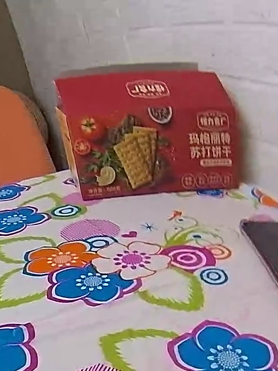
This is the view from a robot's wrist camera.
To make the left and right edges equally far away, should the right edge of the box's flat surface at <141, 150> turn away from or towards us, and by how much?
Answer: turn it towards us by 16 deg
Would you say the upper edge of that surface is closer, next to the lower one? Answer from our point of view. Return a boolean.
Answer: true
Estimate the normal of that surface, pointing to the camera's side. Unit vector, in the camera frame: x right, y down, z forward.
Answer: [0.25, 0.27, -0.93]
